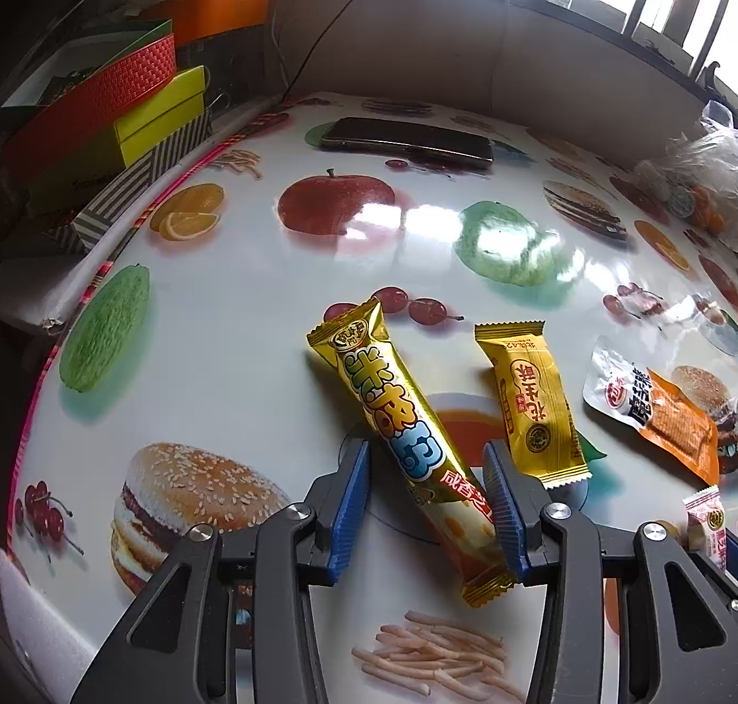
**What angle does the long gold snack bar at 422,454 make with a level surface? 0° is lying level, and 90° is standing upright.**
1 degree

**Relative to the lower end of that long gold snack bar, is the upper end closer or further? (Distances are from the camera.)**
further

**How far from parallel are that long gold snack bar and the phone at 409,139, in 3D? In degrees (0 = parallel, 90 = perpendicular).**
53 degrees

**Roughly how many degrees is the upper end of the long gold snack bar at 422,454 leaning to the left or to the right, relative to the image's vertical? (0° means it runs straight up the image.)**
30 degrees left

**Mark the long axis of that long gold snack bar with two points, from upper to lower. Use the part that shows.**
345,311 and 506,590

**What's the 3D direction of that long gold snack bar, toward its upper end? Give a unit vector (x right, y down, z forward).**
(-0.43, -0.78, 0.45)

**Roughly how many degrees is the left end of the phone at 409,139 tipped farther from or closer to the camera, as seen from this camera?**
6 degrees farther

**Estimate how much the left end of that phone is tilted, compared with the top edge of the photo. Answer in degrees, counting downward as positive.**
-8

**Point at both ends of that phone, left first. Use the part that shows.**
323,131 and 493,156

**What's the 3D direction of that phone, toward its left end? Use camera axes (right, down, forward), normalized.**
(-0.98, -0.18, 0.10)

